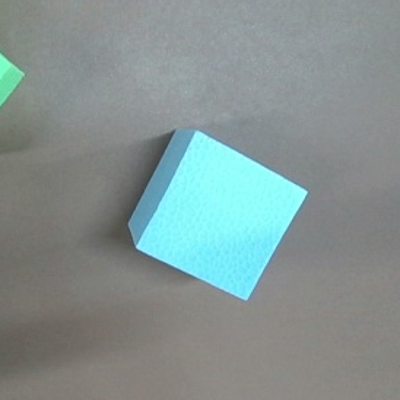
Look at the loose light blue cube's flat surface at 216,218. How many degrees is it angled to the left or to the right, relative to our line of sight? right by 12 degrees
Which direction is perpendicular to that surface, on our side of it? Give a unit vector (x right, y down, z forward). [0.18, 0.14, -0.97]
